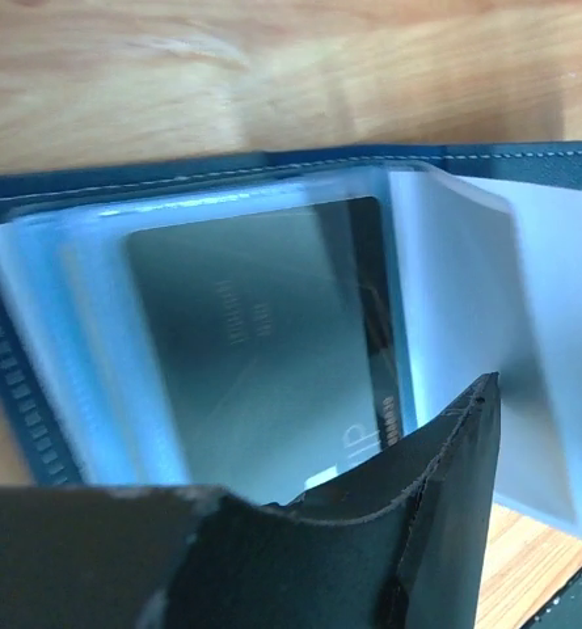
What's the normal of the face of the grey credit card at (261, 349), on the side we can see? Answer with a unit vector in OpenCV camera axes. (0.43, 0.29, -0.85)
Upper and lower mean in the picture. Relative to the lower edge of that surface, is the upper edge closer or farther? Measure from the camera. Closer
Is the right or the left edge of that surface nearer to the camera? Left
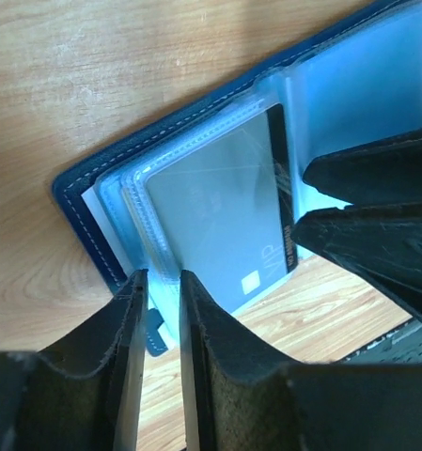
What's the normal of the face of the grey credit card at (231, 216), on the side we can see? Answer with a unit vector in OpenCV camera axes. (0.52, 0.44, -0.73)
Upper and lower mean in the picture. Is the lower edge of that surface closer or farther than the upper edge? Farther
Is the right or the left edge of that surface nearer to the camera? Left
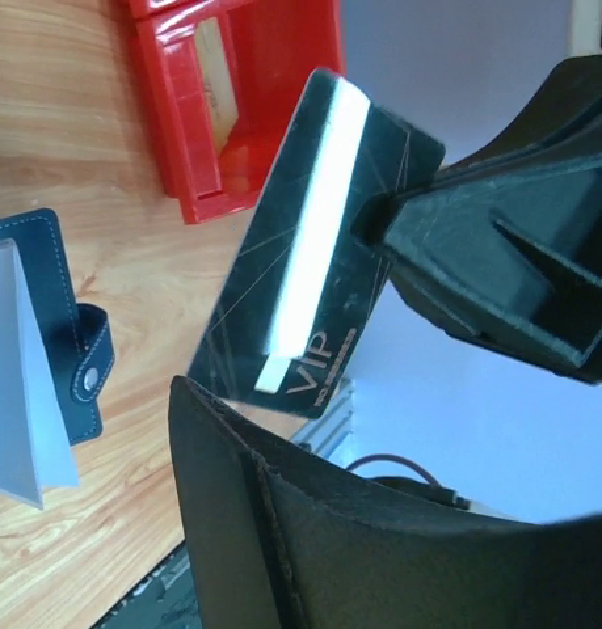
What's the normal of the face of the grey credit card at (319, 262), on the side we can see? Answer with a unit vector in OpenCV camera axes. (0.67, 0.29, -0.68)
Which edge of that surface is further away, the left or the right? Right
